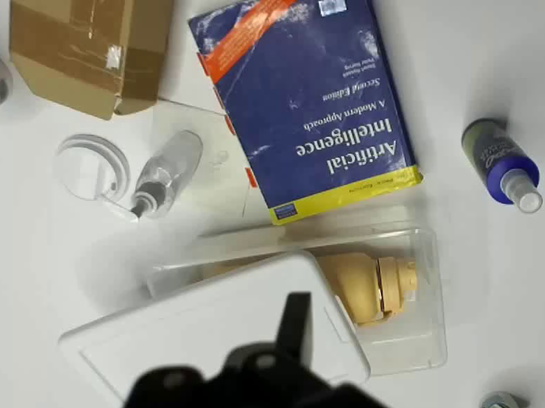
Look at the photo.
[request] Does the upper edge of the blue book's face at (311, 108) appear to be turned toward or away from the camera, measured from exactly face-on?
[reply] toward
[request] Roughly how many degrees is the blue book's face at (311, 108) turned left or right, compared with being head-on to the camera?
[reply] left by 3 degrees
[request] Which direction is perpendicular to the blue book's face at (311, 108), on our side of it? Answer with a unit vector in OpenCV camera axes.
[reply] (-0.11, 0.41, -0.91)
